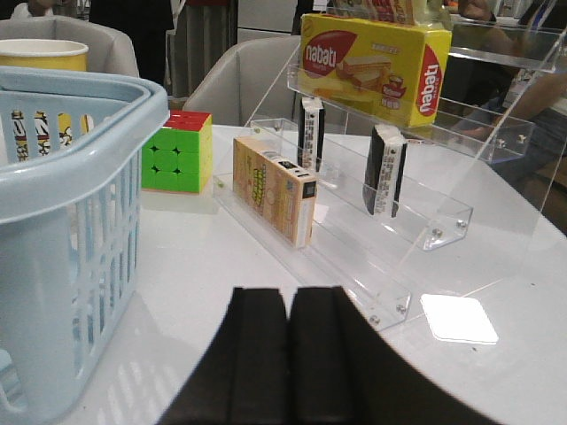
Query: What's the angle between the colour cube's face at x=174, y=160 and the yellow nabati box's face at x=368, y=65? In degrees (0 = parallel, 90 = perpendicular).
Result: 56 deg
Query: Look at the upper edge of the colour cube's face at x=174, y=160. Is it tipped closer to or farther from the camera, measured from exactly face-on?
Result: Closer to the camera
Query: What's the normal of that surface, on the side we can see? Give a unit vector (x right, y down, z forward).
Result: (-0.03, 0.48, -0.88)
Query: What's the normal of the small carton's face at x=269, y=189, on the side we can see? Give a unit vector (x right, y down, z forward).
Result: (-0.85, 0.18, -0.50)
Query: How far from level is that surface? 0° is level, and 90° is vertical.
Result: 89 deg
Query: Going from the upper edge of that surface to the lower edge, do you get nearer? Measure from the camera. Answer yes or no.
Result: No
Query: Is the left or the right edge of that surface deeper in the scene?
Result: The left edge
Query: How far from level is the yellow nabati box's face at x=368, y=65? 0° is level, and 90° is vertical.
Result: 89 deg
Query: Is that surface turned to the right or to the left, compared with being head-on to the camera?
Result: To the left
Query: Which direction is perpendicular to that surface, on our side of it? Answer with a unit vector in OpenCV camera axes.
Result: (-0.84, 0.21, -0.49)
